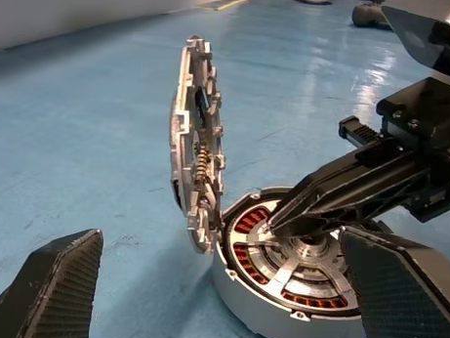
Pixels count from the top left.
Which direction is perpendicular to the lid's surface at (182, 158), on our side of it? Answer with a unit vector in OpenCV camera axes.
(0.99, -0.04, -0.13)
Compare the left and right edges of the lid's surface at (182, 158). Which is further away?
The right edge
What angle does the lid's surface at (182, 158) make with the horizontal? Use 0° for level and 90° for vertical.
79°
